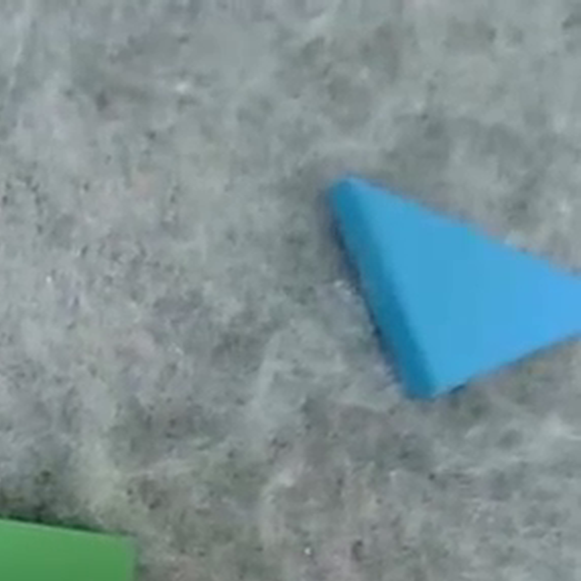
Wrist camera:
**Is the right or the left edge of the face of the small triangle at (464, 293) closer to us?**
left

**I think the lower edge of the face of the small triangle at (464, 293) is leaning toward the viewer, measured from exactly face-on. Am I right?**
yes

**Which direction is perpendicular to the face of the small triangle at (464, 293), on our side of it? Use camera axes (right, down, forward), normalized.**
[0.42, -0.19, -0.89]

